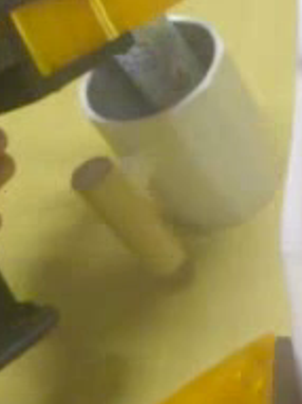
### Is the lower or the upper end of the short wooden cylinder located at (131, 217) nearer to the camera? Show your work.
Ends: lower (178, 270); upper (84, 162)
Axis, upper to lower (right, down, forward): (0.39, 0.56, 0.73)
Result: Upper.

